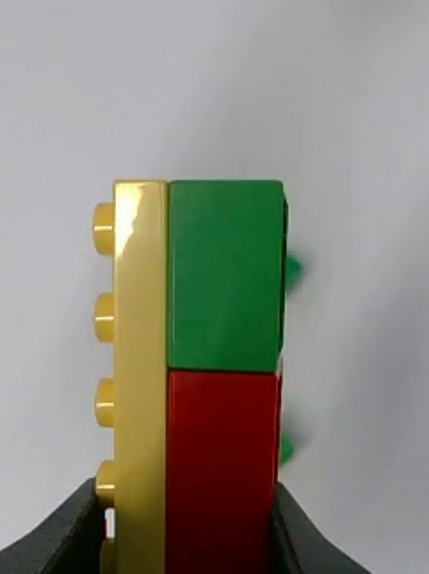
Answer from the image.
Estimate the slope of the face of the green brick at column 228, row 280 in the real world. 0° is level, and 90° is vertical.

17°

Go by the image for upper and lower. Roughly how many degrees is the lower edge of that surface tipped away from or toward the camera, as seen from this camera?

Toward the camera by 2°

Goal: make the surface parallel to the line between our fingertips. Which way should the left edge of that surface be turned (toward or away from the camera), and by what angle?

Turn it toward the camera by 1°

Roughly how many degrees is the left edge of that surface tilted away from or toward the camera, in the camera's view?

Away from the camera by 1°

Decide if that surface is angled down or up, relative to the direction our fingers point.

Up

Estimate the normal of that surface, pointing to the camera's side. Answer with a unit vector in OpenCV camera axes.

[-0.03, -0.02, -1.00]

